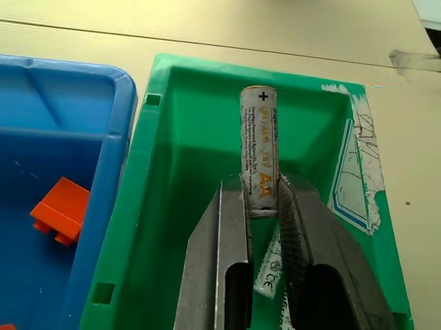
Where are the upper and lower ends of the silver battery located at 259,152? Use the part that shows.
258,86 and 260,218
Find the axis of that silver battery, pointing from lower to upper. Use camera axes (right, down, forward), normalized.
[0.03, -0.95, 0.30]
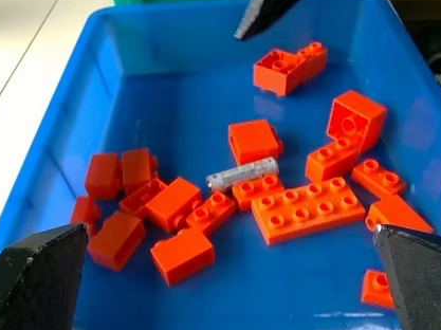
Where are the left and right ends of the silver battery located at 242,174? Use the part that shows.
207,185 and 277,162
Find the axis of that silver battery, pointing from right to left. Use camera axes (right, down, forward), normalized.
[-0.93, 0.29, -0.23]
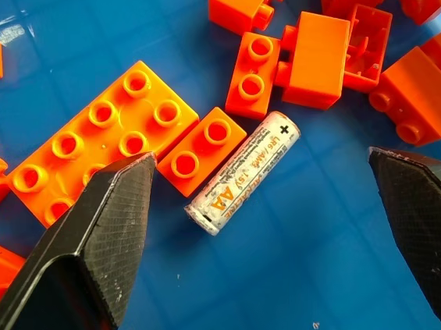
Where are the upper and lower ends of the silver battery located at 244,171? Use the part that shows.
288,118 and 199,224
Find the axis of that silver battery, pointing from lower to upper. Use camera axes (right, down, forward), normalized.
[0.65, -0.75, 0.12]
